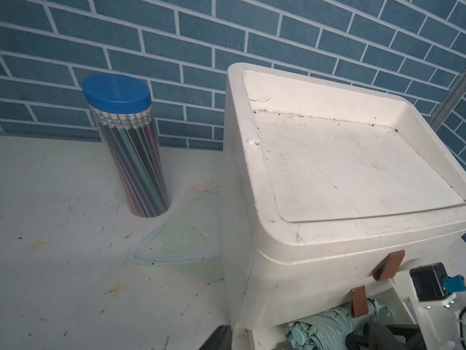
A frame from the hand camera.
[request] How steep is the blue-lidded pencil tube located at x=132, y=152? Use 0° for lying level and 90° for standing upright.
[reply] 89 degrees
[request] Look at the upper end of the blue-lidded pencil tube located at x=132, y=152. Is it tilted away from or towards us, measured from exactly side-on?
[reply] towards
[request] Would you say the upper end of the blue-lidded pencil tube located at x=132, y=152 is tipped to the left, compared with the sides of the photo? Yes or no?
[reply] yes
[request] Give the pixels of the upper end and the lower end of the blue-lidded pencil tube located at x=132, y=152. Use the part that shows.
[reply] x=108, y=73 and x=152, y=217
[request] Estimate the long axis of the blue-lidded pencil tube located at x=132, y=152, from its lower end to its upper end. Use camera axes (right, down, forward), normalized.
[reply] [0.07, -0.76, -0.65]
